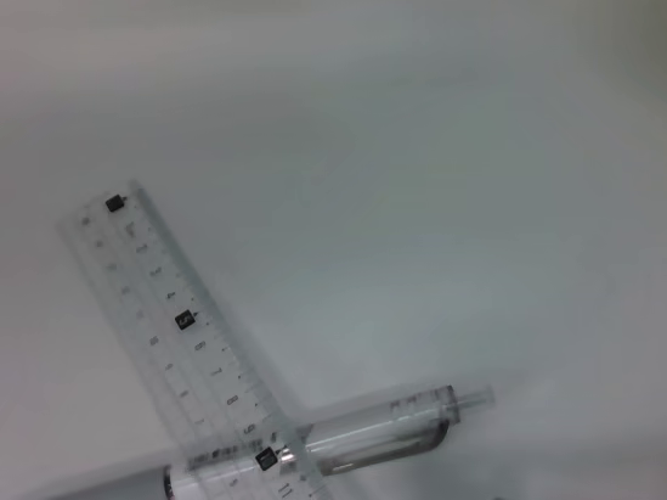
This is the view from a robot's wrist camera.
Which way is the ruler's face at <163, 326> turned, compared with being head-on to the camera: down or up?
Up.
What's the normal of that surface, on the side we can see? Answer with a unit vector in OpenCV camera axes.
[-0.07, -0.32, -0.94]
